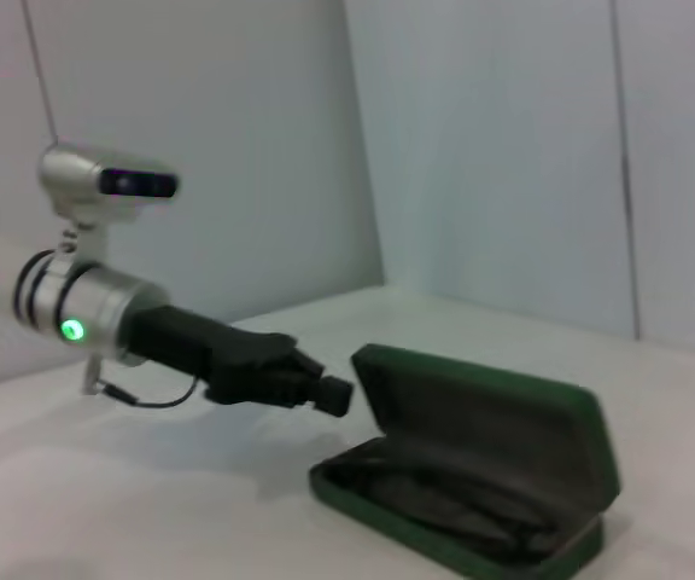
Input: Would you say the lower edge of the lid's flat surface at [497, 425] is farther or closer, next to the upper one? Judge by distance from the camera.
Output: Farther
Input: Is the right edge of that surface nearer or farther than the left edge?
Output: Nearer
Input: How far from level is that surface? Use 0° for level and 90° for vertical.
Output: 74 deg
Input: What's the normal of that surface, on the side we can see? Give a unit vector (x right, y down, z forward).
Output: (-0.68, 0.49, -0.54)
